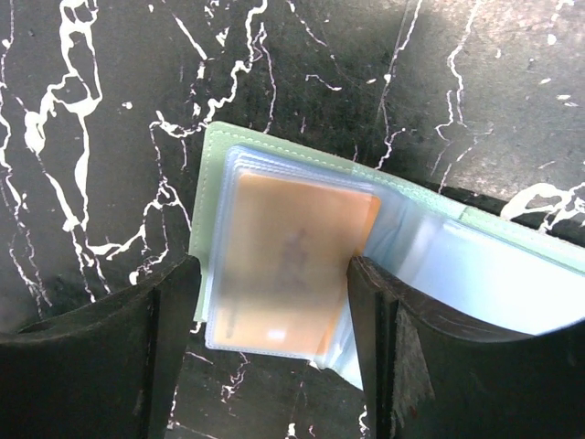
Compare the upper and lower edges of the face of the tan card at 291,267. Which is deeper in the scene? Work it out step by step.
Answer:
Normal (right, down, forward): x=-0.01, y=0.44, z=-0.90
Result: the lower edge
